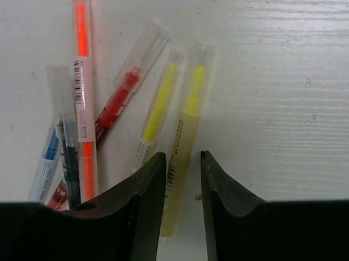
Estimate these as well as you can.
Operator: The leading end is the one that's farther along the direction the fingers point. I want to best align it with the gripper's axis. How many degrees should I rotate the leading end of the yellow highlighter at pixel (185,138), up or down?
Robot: Turn it 49 degrees down
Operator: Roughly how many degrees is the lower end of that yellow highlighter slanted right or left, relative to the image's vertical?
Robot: 11 degrees left
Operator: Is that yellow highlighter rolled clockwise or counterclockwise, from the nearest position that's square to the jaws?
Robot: Clockwise
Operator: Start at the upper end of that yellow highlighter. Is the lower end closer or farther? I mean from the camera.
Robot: Farther
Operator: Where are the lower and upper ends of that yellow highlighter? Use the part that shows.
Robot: (165,237) and (204,44)
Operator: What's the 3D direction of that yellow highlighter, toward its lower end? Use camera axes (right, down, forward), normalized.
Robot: x=-0.18, y=0.96, z=0.20
